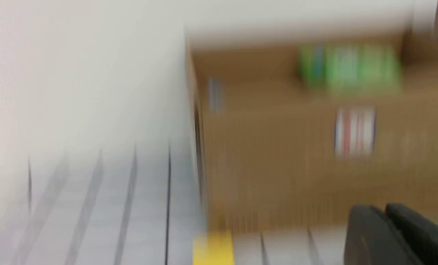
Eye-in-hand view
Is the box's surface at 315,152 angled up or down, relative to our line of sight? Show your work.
Normal (right, down, forward): x=0.14, y=0.48, z=-0.86
Result: down
